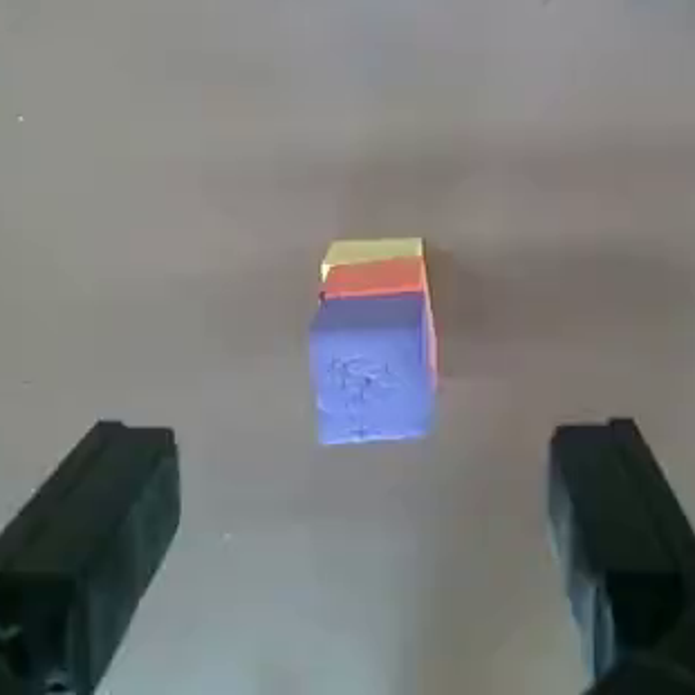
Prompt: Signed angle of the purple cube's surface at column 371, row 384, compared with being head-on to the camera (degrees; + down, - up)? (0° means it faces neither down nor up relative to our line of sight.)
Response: 27

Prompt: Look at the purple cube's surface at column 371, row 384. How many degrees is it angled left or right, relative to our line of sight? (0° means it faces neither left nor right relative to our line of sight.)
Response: 3 degrees left

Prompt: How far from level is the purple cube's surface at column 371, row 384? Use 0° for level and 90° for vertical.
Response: 4 degrees

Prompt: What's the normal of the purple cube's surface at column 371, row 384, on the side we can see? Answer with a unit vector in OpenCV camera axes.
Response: [-0.07, 0.42, -0.90]

